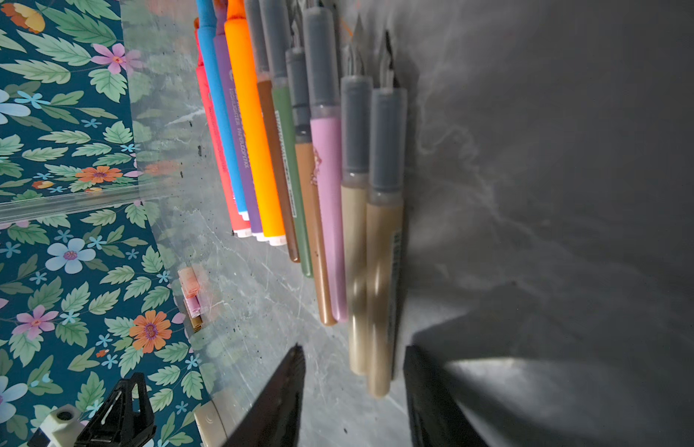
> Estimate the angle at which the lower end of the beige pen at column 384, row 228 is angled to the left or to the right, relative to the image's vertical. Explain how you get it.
Ends: lower column 380, row 397; upper column 389, row 66
Result: 1° to the left
